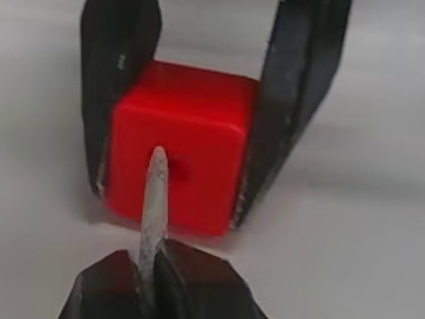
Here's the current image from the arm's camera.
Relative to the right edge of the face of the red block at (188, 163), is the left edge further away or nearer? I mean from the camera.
further away

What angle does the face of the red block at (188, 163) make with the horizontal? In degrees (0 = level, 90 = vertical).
80 degrees

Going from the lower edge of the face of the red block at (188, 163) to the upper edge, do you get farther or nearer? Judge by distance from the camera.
nearer

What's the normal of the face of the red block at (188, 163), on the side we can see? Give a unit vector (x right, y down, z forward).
(-0.17, 0.42, -0.89)

